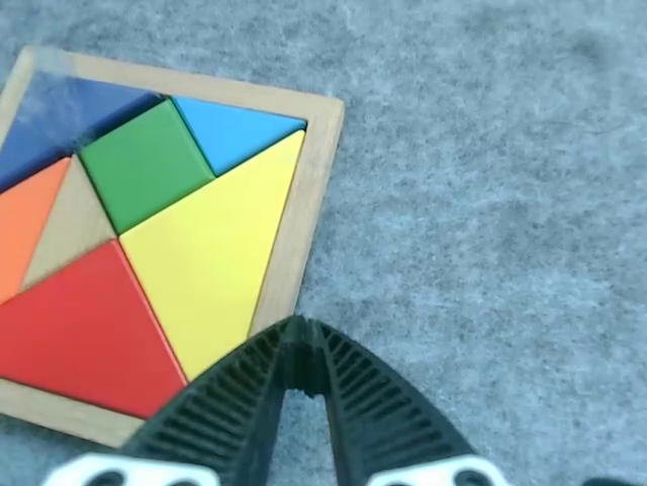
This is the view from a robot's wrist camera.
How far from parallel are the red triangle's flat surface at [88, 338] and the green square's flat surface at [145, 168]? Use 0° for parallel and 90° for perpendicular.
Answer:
3°
